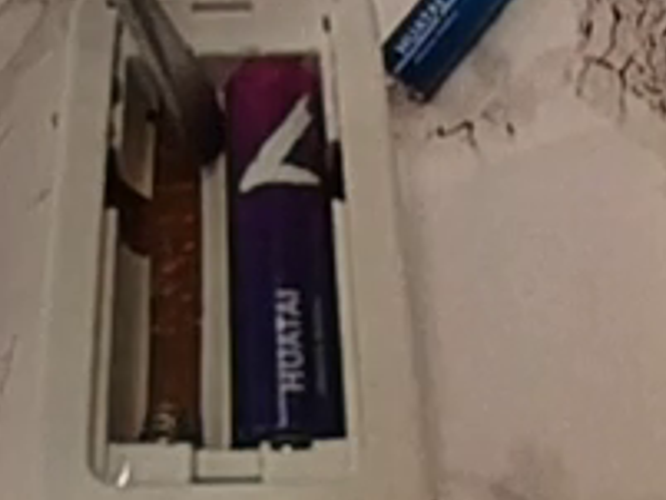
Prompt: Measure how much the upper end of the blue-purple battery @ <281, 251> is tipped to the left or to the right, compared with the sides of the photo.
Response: To the left by 1 deg.

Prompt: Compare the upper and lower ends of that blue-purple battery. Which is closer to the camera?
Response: The lower end.

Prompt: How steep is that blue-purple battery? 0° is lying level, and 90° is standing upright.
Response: 1 deg.

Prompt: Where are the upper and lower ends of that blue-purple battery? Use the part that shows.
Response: <276, 58> and <285, 445>

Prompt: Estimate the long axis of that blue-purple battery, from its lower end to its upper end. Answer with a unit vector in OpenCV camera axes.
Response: (-0.04, -0.87, 0.48)

